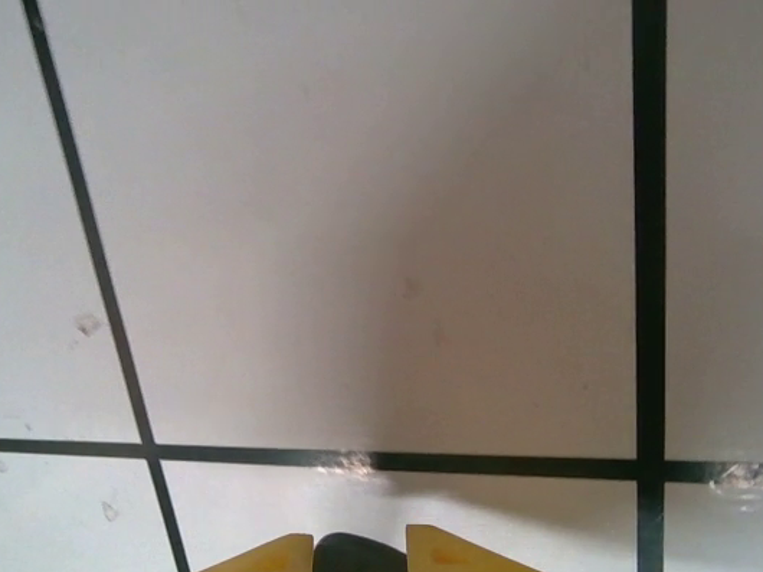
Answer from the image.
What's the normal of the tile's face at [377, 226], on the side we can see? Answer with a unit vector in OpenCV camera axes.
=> (-0.29, 0.21, -0.93)
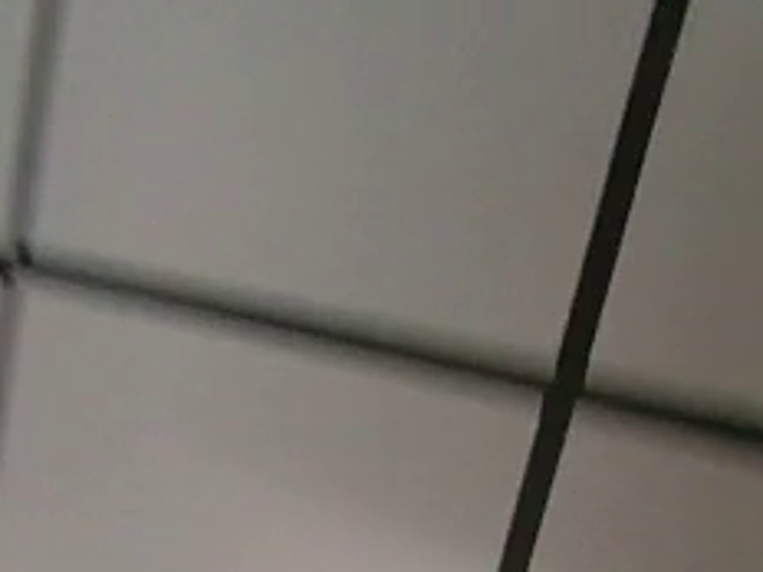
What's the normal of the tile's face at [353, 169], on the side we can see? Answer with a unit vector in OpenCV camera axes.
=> (-0.60, -0.16, -0.79)
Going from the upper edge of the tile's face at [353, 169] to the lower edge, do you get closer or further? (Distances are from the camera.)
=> closer
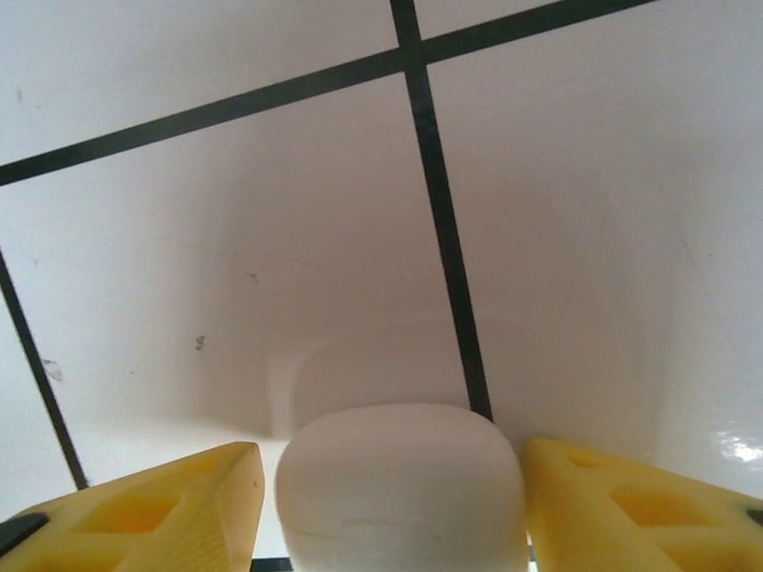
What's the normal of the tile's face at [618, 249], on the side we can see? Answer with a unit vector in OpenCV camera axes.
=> (-0.18, 0.21, -0.96)
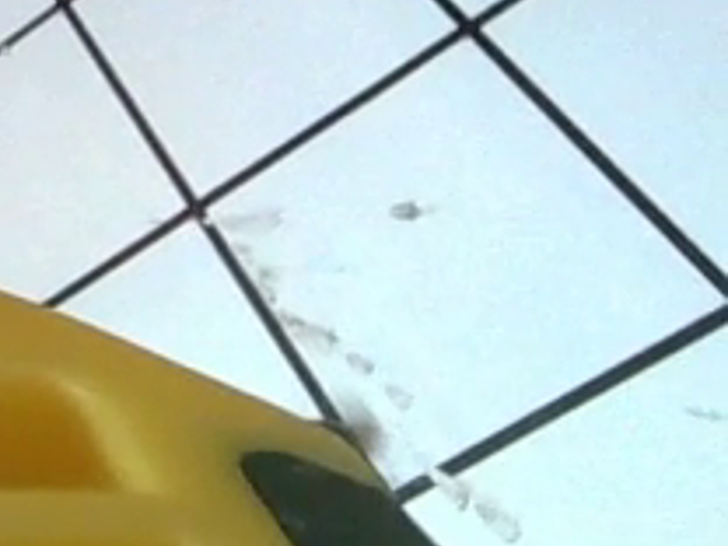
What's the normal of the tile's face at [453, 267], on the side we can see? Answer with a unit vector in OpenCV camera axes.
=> (-0.31, -0.33, -0.89)
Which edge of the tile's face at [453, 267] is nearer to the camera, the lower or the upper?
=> the lower edge
